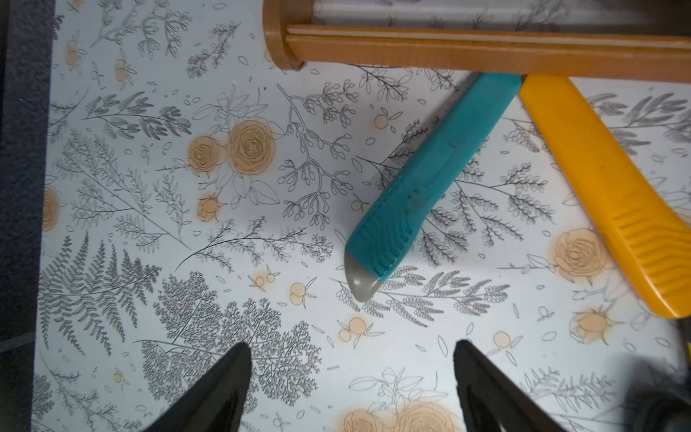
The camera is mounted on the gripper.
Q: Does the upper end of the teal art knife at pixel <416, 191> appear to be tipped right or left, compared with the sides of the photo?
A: right
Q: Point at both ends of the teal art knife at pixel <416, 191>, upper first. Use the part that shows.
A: <506, 66> and <346, 290>
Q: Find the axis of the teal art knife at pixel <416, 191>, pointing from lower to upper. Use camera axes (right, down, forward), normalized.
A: [0.59, -0.80, -0.10]
